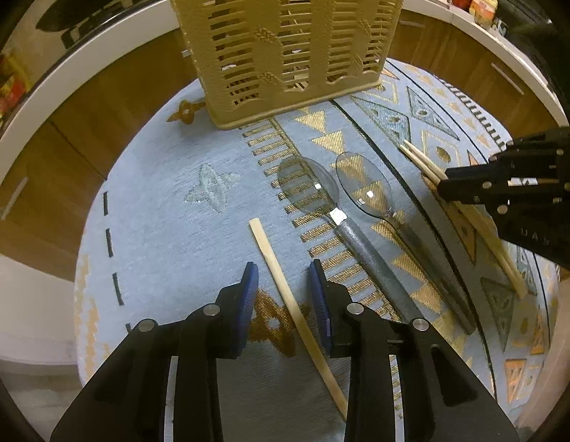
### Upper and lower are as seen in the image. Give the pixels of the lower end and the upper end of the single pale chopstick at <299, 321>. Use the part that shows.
<350, 418> and <253, 218>

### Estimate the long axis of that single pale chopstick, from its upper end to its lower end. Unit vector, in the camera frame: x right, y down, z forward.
[0.41, 0.85, -0.32]

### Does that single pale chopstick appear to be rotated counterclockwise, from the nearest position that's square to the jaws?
yep

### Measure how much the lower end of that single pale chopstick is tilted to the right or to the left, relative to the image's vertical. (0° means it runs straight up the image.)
to the right by 26 deg

